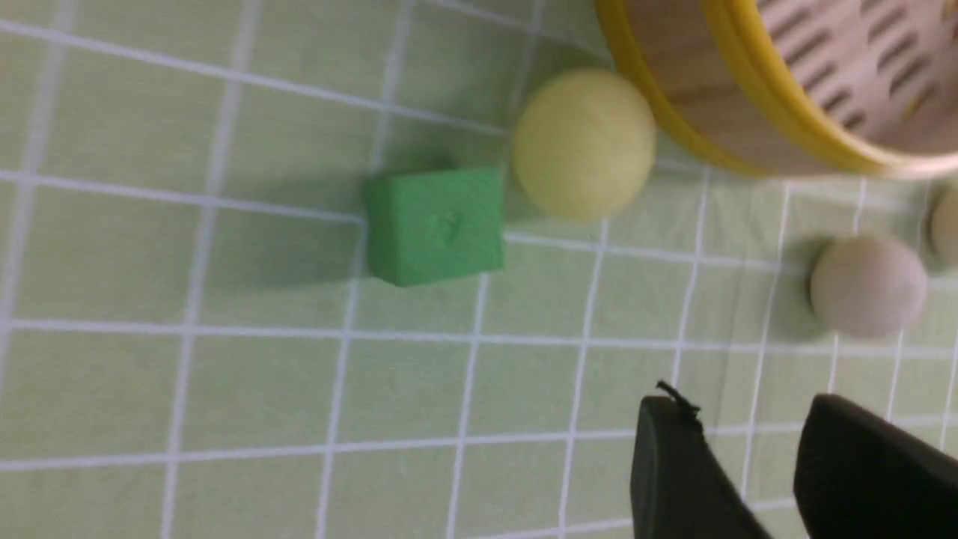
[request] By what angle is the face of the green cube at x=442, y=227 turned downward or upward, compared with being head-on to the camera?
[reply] 0°
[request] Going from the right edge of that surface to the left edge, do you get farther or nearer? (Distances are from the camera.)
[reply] Nearer
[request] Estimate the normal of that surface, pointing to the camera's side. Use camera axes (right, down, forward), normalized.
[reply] x=0.40, y=0.06, z=-0.91
